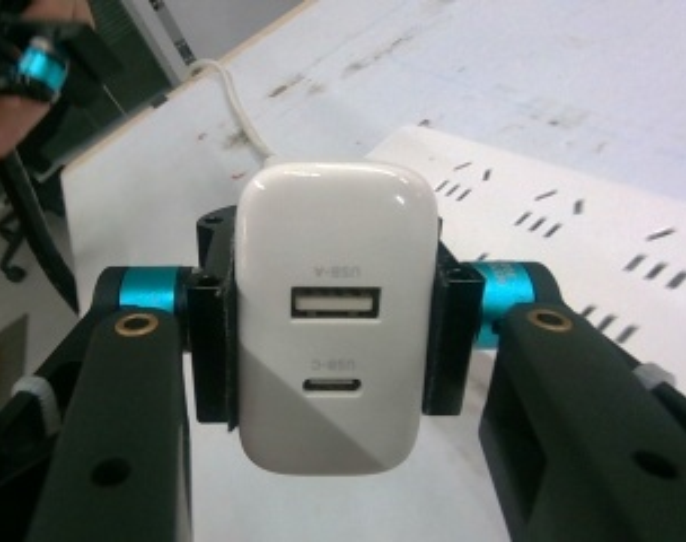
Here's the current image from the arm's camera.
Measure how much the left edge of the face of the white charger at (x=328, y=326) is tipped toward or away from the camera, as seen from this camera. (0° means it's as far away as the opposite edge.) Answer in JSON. {"direction": "toward", "degrees": 4}
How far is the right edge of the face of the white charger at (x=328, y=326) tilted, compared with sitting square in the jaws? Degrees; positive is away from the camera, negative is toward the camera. -3
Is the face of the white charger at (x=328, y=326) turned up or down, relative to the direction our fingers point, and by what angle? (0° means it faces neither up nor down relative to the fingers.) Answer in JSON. {"direction": "up", "degrees": 6}
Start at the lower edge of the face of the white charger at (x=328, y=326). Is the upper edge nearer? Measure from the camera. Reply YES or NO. YES
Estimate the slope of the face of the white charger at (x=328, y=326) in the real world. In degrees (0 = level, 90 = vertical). 58 degrees
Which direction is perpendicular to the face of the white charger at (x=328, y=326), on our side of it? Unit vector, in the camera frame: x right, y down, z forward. x=0.10, y=0.20, z=-0.98
